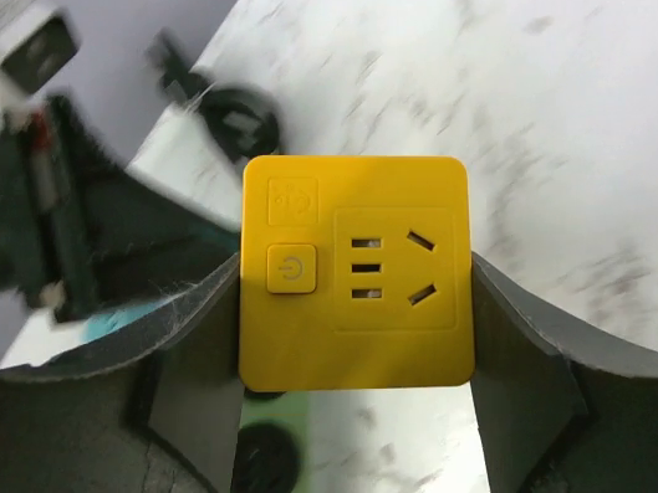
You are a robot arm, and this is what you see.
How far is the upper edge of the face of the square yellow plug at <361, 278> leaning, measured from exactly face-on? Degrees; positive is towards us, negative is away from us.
-2

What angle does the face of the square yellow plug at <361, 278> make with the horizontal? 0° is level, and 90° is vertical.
37 deg.

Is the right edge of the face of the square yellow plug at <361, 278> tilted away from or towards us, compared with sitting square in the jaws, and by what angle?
2 deg away.

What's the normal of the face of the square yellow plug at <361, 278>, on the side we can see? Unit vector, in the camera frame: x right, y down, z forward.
(-0.03, -0.11, -0.99)

